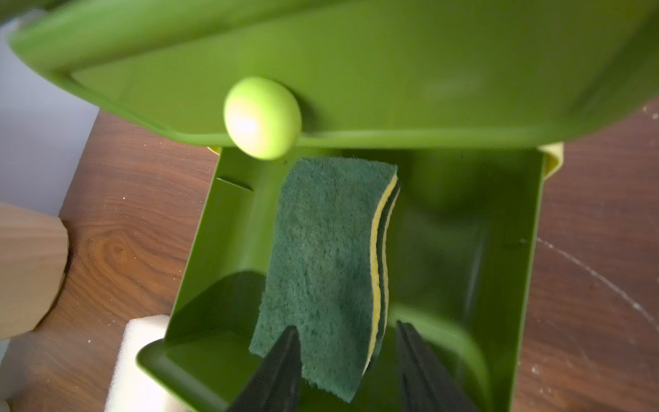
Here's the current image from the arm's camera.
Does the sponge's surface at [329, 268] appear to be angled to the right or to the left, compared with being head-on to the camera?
To the left.
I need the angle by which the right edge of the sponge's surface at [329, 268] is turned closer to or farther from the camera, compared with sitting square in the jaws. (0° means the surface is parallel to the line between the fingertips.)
20° closer to the camera.
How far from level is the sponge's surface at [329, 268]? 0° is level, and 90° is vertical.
3°.
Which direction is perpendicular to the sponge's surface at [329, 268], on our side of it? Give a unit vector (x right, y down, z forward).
(-0.37, -0.25, -0.89)
